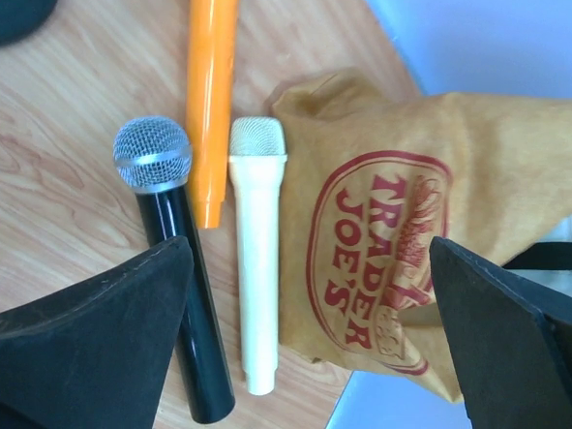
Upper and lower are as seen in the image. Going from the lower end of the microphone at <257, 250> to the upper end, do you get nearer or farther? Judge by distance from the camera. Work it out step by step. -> Ends: upper <256, 117>; lower <259, 394>
Axis, lower to upper (right, down, forward): [0.00, -0.97, -0.24]
Result: nearer
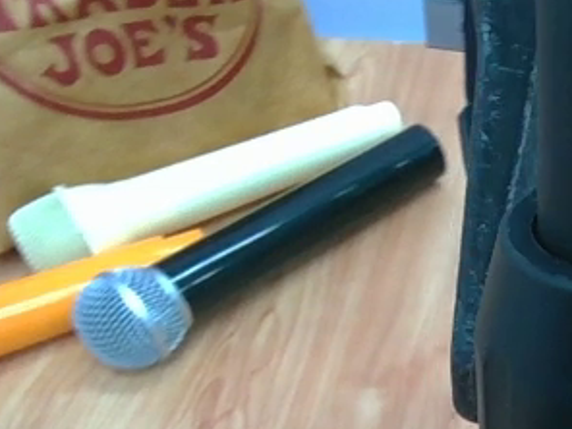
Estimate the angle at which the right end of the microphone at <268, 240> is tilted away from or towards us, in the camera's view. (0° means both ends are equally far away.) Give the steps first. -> Ends: right <437, 142>; left <85, 346>
Axis, left to right (right, down, forward): [0.77, -0.47, 0.43]
Result: away by 25 deg
